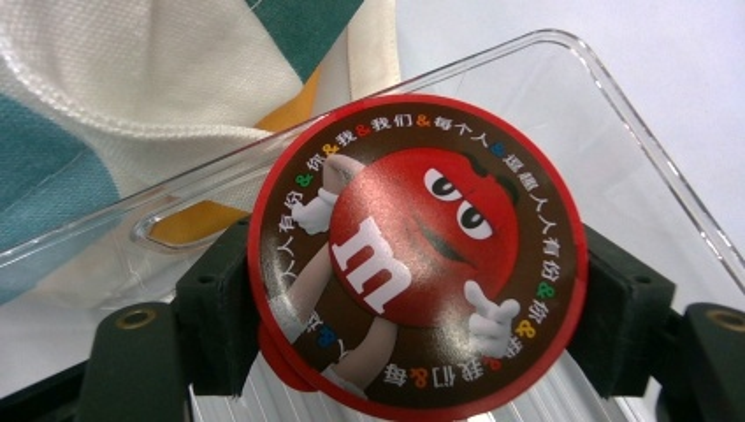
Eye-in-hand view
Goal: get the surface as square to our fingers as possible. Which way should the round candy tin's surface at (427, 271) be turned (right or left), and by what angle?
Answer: turn it left by 1 degree
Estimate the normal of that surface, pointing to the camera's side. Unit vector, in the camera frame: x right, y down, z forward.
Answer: x=0.02, y=-0.24, z=-0.97
